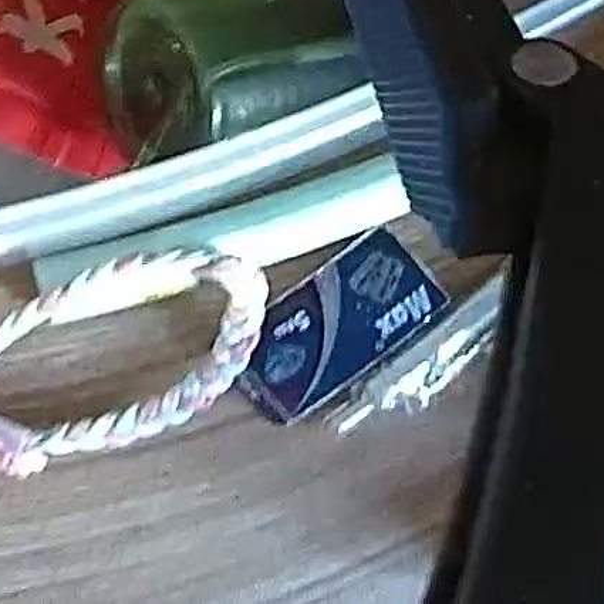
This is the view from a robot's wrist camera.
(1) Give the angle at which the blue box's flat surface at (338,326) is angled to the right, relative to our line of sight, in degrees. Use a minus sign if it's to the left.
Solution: 17
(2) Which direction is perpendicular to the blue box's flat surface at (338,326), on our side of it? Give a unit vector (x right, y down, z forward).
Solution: x=0.26, y=-0.08, z=-0.96
